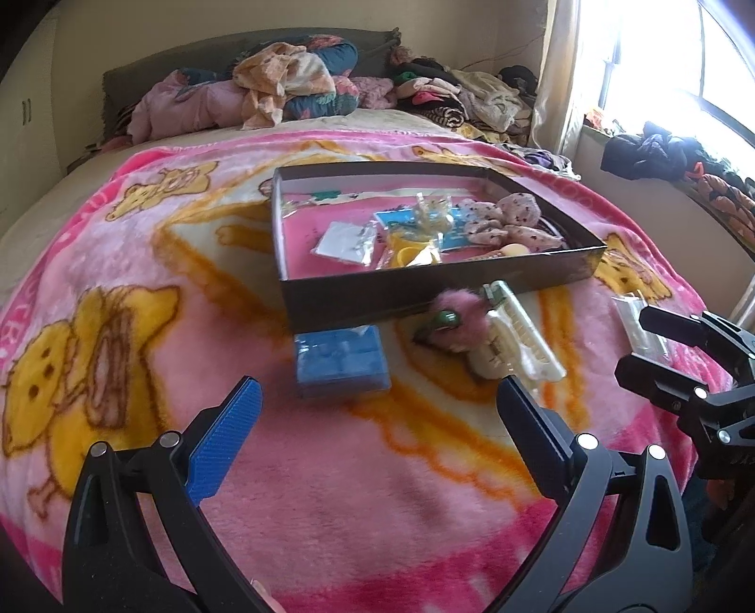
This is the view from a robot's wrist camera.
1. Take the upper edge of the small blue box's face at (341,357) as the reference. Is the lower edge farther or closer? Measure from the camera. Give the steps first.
Normal (right, down, forward): (0.09, -0.67, -0.73)
Result: Closer
